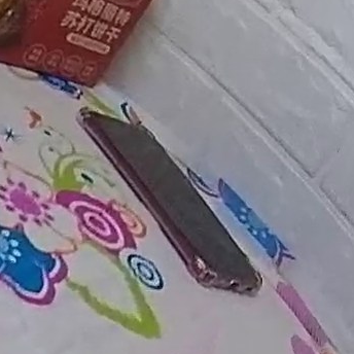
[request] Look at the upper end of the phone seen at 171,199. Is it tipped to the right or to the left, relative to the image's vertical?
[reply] To the left.
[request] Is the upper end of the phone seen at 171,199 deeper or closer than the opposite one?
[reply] Deeper.
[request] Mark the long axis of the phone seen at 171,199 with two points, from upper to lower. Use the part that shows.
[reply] 89,103 and 245,300
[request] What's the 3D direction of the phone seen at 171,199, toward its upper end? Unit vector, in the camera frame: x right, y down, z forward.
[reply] x=-0.56, y=-0.65, z=0.51
